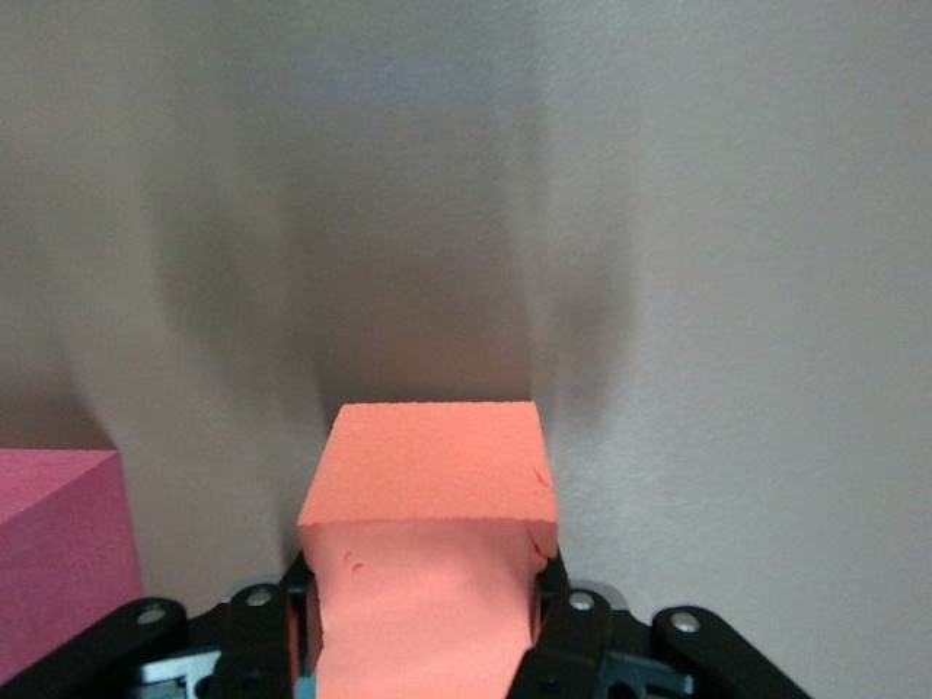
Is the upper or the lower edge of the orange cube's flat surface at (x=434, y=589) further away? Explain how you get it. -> Normal (right, down, forward): x=0.01, y=0.30, z=-0.95
Result: lower
